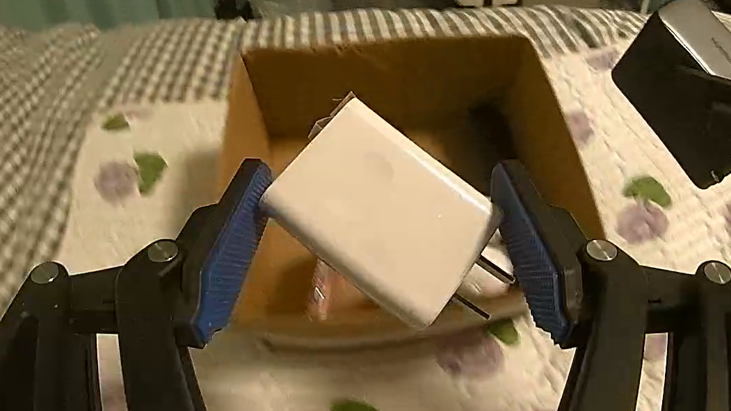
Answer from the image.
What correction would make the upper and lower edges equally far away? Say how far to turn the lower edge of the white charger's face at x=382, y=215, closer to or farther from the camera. turn it 11 degrees farther from the camera
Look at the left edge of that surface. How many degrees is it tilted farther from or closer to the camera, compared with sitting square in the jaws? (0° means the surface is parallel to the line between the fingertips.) 7 degrees closer to the camera
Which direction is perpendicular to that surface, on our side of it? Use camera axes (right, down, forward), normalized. x=0.11, y=-0.22, z=-0.97
